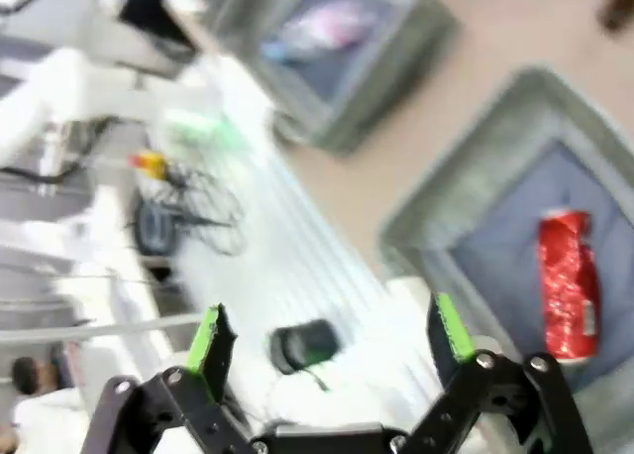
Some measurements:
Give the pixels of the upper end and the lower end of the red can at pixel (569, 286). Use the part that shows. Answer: (558, 211) and (574, 362)
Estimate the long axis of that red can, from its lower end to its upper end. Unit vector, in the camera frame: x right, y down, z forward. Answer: [-0.13, -0.98, 0.14]
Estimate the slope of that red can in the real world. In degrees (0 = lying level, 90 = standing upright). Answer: 0°.
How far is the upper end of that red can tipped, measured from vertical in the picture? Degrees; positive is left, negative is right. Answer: 6
